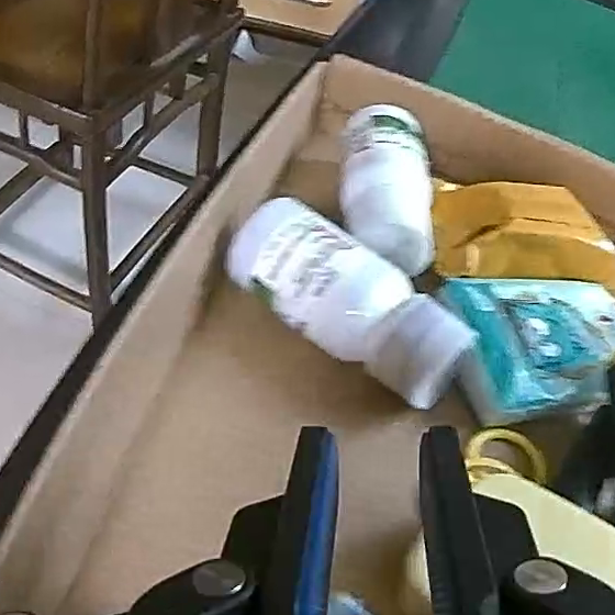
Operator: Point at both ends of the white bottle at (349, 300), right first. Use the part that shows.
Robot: (455, 377) and (244, 222)
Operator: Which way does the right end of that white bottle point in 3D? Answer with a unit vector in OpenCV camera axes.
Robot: [0.76, 0.58, -0.29]
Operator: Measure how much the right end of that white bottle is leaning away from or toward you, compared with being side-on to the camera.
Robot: toward me by 15 degrees
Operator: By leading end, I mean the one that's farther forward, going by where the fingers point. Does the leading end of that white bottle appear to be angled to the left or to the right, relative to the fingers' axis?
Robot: to the left
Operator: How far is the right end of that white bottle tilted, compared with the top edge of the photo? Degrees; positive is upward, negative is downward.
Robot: -36
